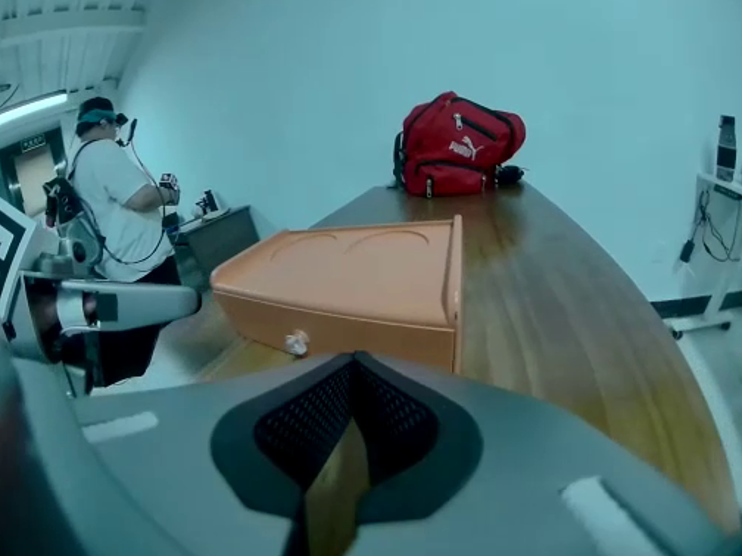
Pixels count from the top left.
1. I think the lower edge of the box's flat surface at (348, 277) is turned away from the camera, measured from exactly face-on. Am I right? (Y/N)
N
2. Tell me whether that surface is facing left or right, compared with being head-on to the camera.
left
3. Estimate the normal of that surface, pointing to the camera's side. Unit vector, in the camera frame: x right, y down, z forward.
[-0.18, -0.82, -0.55]
